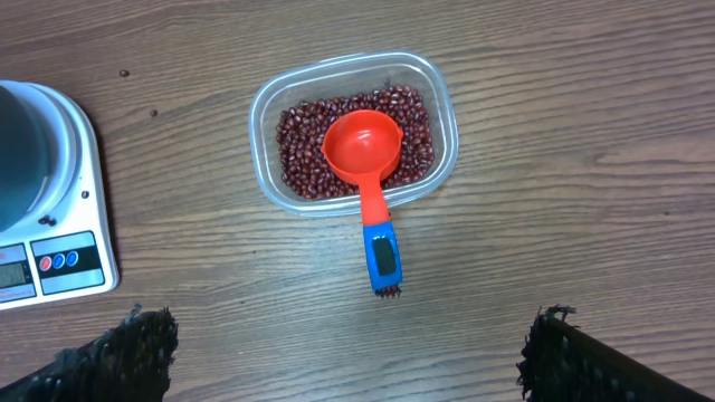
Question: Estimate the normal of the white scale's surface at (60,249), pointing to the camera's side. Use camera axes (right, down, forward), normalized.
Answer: x=-0.06, y=0.06, z=-1.00

